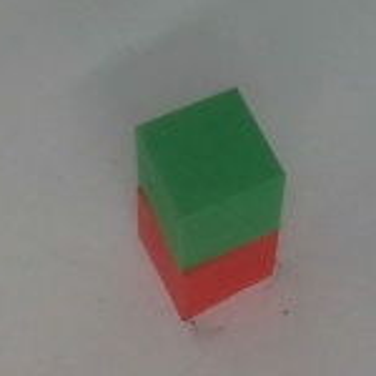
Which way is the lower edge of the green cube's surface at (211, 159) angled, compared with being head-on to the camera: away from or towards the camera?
Towards.
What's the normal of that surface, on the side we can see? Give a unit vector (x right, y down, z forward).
(-0.02, -0.43, -0.90)
